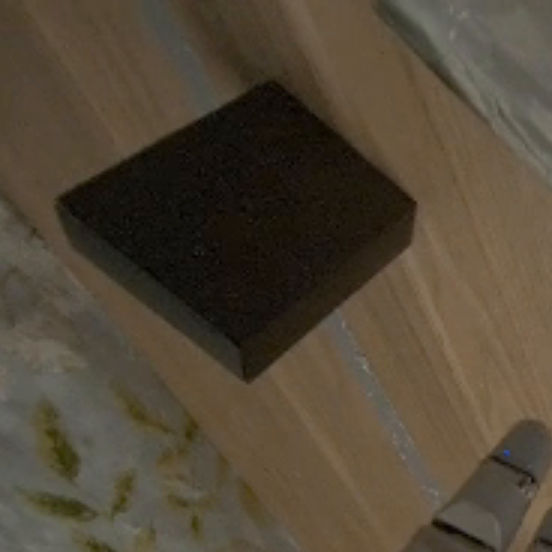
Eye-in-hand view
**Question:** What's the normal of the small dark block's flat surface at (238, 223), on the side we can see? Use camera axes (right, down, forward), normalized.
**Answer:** x=0.01, y=-0.66, z=-0.75

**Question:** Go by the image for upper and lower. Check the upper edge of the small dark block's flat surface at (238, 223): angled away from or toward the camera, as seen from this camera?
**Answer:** Away from the camera

